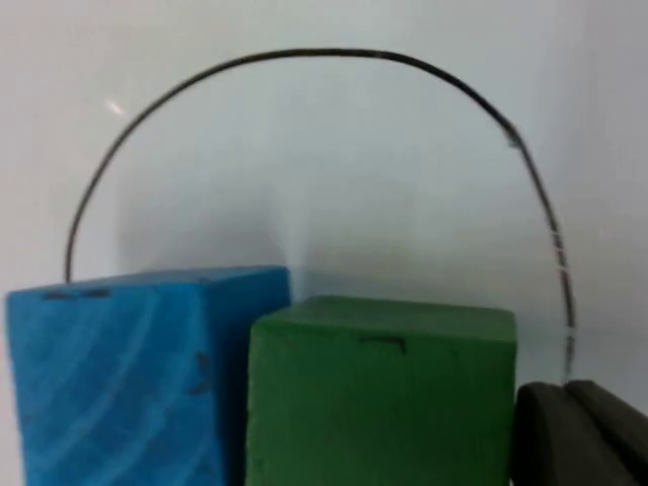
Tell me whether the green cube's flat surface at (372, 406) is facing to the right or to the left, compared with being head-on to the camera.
left
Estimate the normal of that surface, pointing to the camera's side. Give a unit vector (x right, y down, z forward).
[-0.23, -0.03, -0.97]
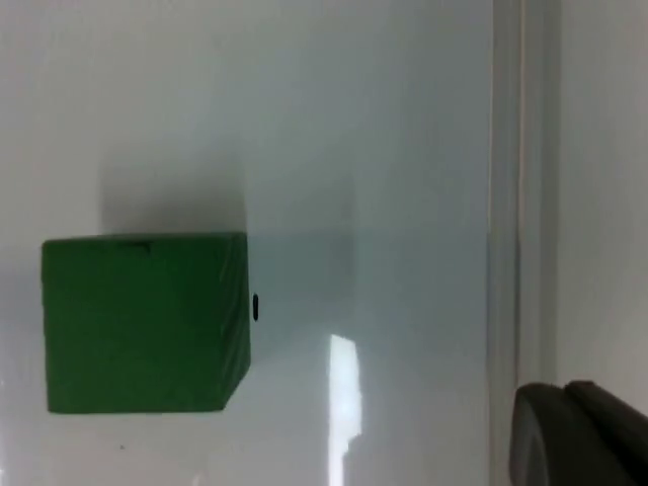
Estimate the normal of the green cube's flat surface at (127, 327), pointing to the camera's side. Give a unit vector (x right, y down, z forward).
[-0.10, 0.04, -0.99]
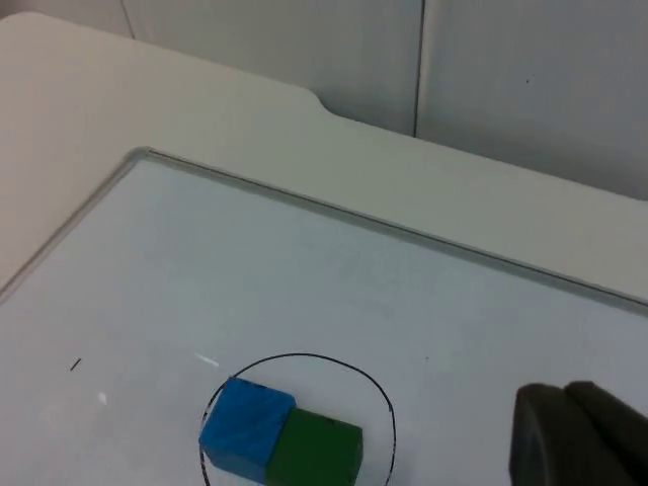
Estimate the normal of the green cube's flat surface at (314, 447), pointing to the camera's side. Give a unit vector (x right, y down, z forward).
[-0.07, -0.63, -0.77]
